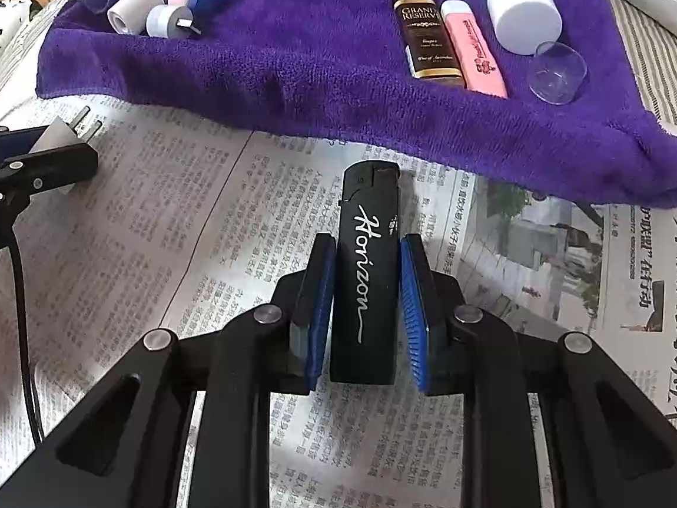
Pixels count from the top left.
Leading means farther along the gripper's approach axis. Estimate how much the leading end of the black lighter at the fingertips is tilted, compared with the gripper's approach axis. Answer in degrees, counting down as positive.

-46

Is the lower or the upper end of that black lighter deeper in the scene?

Upper

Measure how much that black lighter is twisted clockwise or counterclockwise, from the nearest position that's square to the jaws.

5 deg clockwise

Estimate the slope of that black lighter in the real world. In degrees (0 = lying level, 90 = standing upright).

5 deg

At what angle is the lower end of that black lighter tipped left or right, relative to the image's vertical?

4 deg left

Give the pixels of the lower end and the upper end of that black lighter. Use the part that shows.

(360,385) and (376,160)

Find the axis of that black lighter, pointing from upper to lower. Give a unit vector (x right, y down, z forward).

(-0.10, 0.97, -0.22)

